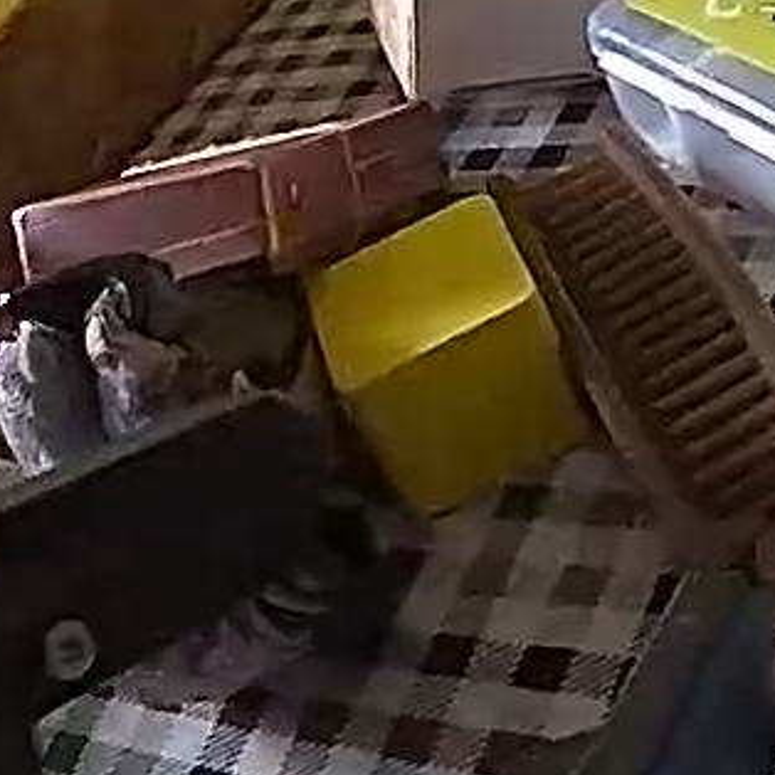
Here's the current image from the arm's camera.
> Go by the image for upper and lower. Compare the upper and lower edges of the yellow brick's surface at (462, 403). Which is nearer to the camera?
Upper.
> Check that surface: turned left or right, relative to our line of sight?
Right.
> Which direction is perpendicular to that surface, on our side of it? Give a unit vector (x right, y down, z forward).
x=0.10, y=0.58, z=-0.81
